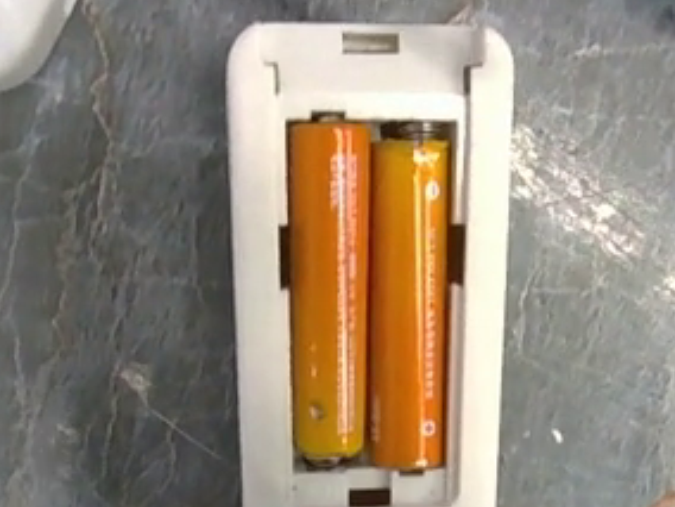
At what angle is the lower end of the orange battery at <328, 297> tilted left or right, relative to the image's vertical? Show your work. Ends: lower <325, 465>; upper <330, 118>
Result: 1 degree left
